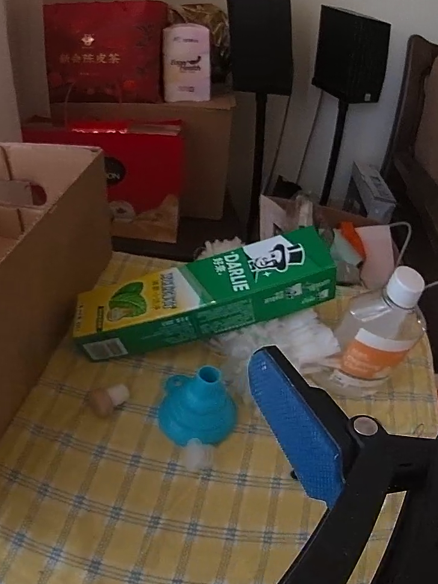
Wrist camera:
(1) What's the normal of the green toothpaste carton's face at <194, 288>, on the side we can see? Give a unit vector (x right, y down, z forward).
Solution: x=-0.19, y=-0.64, z=-0.74
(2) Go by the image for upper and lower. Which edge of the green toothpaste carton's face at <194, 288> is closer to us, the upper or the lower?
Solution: lower
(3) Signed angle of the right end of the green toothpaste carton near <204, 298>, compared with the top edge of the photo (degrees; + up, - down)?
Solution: 15
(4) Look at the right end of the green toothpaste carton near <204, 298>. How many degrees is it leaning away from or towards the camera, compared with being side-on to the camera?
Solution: 3° towards
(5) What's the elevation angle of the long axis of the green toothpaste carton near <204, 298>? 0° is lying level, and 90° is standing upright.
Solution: 19°
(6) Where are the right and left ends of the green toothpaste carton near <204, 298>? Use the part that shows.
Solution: <334, 259> and <71, 329>
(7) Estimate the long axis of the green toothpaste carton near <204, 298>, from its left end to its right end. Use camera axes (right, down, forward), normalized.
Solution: x=0.97, y=-0.25, z=0.00
